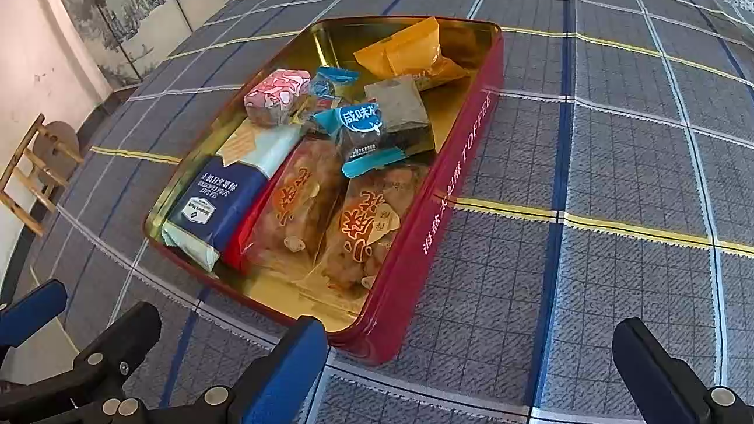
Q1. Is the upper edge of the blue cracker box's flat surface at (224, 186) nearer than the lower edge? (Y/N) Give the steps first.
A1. Normal (right, down, forward): x=-0.17, y=-0.55, z=-0.82
Result: N

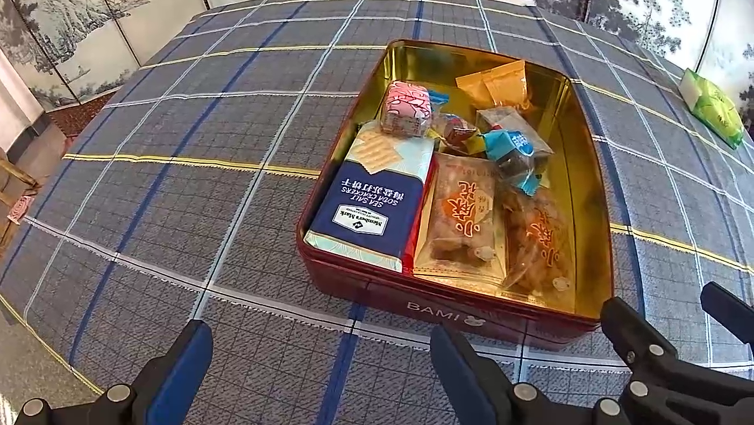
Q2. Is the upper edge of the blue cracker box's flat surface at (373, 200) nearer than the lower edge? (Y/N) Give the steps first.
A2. Normal (right, down, forward): x=0.06, y=-0.58, z=-0.81
Result: N

